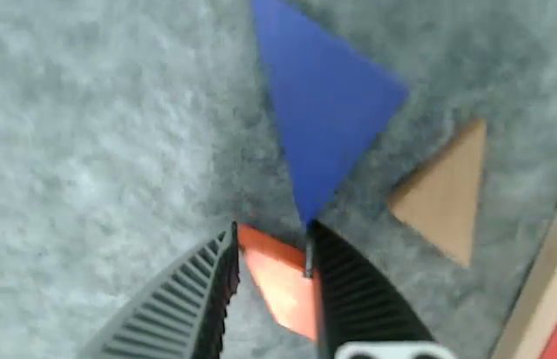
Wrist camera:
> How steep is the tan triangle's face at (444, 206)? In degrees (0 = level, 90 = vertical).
1°.
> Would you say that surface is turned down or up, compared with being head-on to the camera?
Down.
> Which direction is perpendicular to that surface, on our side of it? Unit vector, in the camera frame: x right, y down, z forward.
[0.04, 0.38, -0.92]
